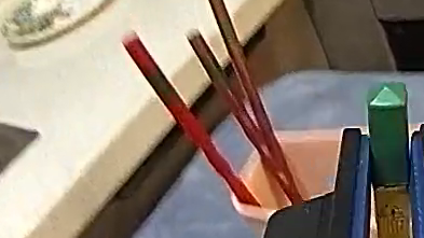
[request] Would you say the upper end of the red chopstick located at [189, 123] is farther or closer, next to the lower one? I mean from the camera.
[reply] closer
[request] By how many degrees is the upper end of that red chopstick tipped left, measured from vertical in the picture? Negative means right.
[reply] 37
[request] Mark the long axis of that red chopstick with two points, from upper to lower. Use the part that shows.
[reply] [126, 36] and [256, 208]
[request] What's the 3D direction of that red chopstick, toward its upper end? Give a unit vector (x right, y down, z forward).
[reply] (-0.53, -0.73, -0.43)
